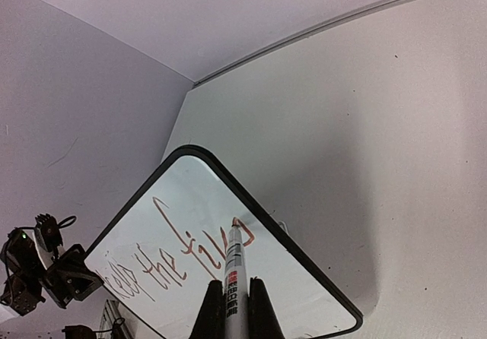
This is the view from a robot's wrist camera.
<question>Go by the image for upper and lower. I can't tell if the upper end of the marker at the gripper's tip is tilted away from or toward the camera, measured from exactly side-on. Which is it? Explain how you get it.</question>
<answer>Ends: upper x=234, y=217; lower x=237, y=338
Axis, lower to upper (right, down, forward): (-0.04, -0.12, 0.99)
Result: Away.</answer>
